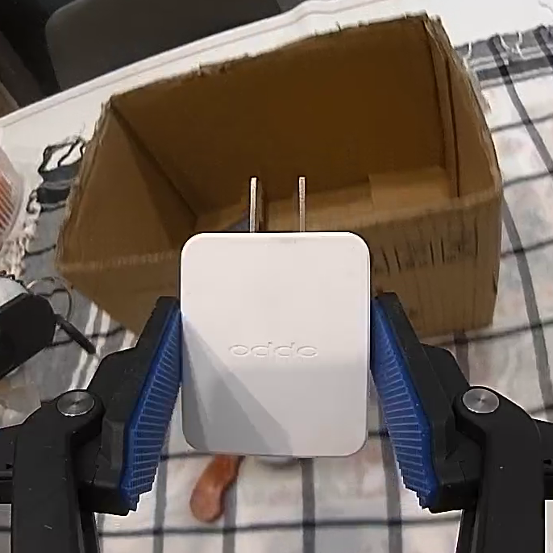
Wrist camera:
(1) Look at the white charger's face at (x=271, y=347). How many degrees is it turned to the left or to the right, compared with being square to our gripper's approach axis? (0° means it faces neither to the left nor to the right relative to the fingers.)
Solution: left by 6 degrees
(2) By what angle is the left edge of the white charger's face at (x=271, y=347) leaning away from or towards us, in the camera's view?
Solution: away by 6 degrees
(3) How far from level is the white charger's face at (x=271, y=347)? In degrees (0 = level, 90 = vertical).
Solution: 37 degrees
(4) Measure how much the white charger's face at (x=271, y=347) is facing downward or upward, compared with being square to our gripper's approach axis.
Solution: up by 22 degrees
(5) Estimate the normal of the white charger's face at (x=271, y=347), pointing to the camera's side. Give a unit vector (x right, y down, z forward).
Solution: [-0.08, 0.06, -0.99]
